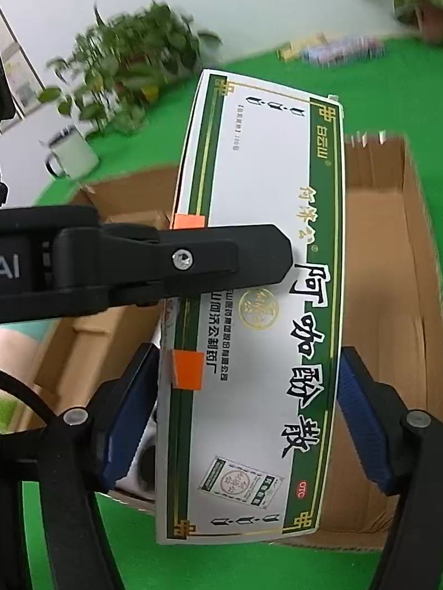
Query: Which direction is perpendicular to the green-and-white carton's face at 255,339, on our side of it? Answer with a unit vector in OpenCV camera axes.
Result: x=0.20, y=-0.11, z=-0.97
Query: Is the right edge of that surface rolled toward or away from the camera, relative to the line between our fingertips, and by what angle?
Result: away by 15 deg
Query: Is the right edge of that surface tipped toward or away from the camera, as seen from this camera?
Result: away
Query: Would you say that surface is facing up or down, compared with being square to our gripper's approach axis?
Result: up
